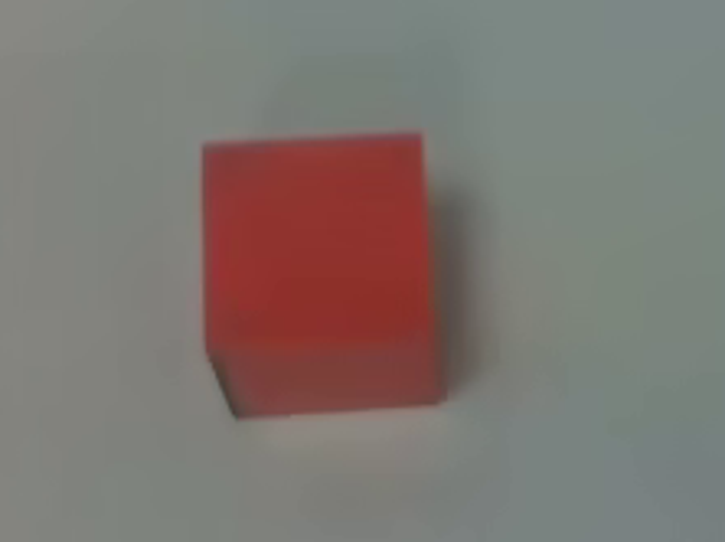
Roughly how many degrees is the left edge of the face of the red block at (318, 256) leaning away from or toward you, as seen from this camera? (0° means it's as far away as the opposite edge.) 7° away
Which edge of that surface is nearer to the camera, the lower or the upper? Lower
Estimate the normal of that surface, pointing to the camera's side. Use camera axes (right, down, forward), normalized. x=-0.09, y=-0.35, z=-0.93
